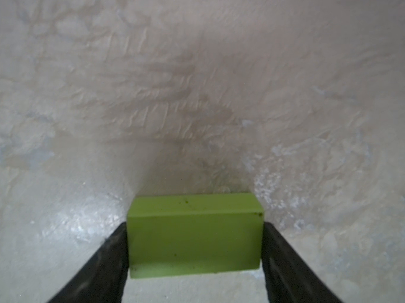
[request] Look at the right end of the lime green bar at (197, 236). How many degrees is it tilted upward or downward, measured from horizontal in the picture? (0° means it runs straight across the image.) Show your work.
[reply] Ends: right (267, 228); left (125, 244)
Result: Up by 7 degrees.
